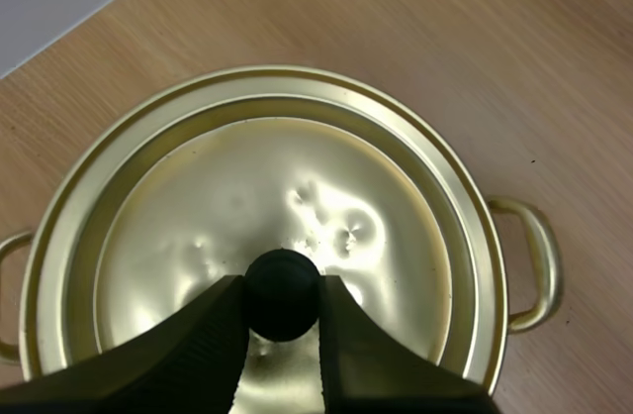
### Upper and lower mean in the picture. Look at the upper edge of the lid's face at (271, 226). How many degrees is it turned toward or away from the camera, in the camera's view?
0°

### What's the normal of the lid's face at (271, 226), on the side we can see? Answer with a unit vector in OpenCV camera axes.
x=0.08, y=-0.05, z=-1.00

